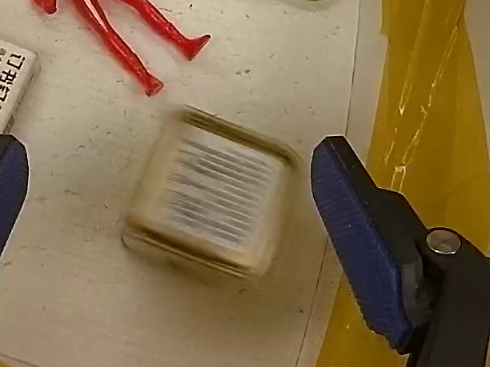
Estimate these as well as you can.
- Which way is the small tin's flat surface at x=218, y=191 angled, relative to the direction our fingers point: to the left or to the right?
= right
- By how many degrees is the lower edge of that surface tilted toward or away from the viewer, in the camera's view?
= 7° toward
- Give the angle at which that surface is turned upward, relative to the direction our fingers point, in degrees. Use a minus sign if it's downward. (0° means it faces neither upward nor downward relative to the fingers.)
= 43
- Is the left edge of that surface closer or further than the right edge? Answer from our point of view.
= closer
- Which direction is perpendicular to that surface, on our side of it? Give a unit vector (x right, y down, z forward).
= (0.29, -0.14, -0.95)
